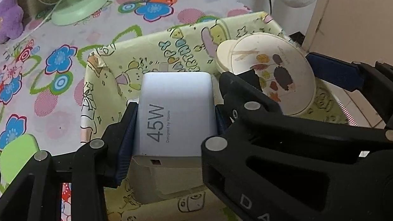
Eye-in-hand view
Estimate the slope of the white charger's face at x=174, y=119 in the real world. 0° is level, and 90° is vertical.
5°
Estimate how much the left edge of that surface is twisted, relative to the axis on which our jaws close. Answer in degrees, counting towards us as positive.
-2
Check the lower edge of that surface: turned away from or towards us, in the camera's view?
Towards us
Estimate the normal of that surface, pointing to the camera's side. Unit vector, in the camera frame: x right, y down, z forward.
[0.06, -0.44, -0.89]
